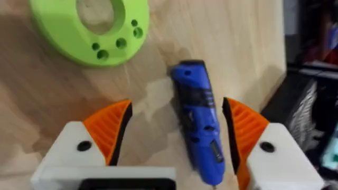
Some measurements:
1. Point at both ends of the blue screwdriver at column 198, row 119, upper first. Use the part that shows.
column 186, row 59 and column 212, row 186
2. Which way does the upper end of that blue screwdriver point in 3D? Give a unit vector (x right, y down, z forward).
x=-0.23, y=-0.89, z=-0.39
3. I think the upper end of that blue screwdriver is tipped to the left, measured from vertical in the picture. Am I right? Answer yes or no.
Yes
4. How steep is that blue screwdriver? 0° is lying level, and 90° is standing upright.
4 degrees
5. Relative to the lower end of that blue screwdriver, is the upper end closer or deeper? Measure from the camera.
Closer
